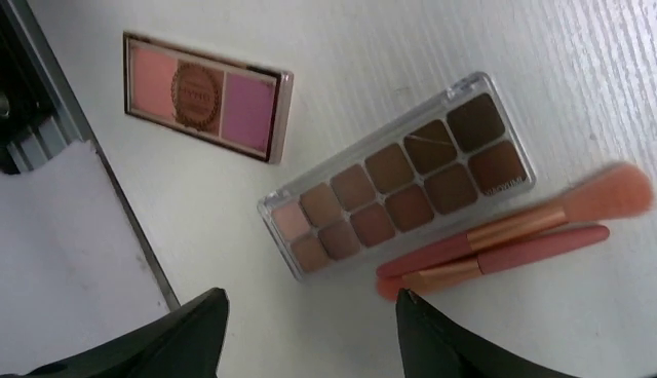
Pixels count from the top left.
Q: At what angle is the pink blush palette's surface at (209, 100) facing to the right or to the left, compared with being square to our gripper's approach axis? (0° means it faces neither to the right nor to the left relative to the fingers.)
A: 27° left
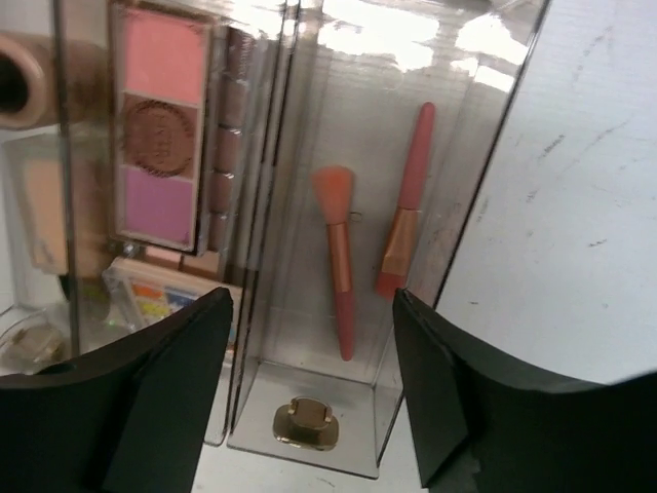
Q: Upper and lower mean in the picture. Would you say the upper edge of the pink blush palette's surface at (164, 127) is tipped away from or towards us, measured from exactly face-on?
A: towards
